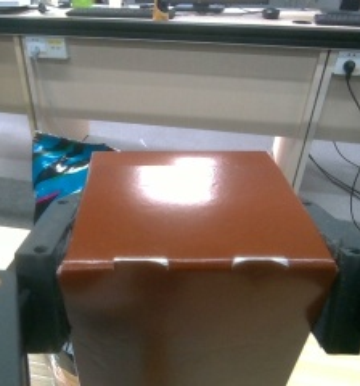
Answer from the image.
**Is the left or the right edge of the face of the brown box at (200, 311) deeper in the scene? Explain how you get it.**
Normal (right, down, forward): (0.11, 0.51, -0.85)
Result: Right

